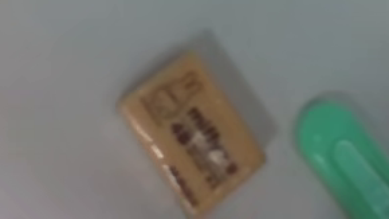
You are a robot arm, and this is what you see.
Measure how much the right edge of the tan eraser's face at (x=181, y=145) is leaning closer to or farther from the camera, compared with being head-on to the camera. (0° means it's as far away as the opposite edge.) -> 4 deg farther from the camera
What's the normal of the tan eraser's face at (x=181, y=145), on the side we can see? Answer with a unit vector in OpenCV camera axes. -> (0.09, -0.01, -1.00)
